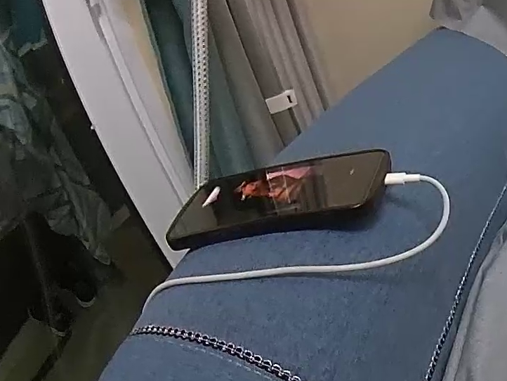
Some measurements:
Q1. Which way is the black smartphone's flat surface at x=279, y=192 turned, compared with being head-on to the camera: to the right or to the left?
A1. Left.

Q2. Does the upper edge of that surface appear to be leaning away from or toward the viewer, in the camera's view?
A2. Away.

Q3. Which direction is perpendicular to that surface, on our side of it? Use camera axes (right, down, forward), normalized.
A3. x=-0.37, y=-0.82, z=-0.44

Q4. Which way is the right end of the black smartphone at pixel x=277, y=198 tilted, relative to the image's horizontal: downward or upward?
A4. Up.

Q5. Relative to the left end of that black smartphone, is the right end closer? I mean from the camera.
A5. Yes.

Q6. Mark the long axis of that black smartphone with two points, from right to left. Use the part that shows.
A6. x=392, y=176 and x=165, y=228

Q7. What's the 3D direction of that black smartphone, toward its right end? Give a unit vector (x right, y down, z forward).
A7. x=0.89, y=-0.18, z=-0.42

